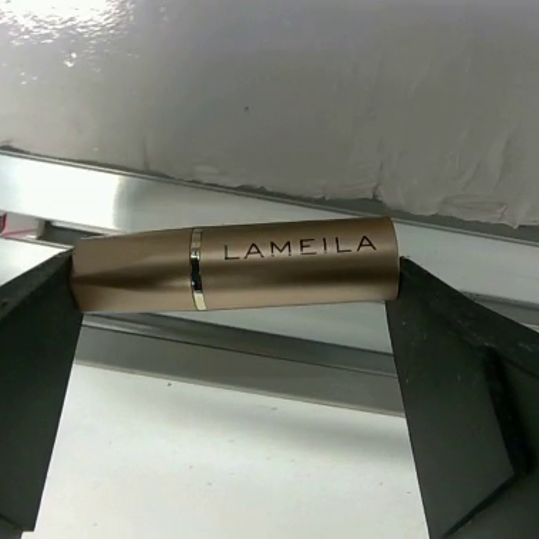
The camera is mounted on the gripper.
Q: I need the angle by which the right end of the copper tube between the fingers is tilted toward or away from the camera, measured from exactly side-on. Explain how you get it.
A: Ends: right (398, 261); left (71, 275)
Axis, left to right (right, down, forward): x=1.00, y=-0.04, z=-0.02
Result: Toward by 5°.
